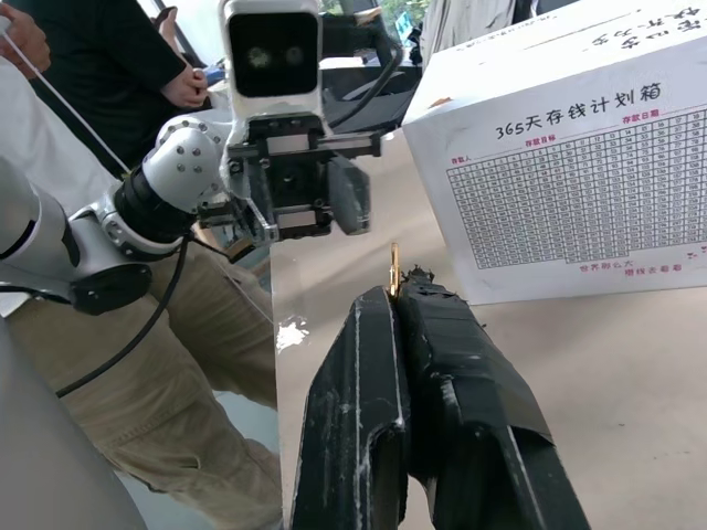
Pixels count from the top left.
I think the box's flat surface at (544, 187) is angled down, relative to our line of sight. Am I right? Yes.
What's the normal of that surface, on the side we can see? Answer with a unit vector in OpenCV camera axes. (-0.41, 0.63, -0.66)
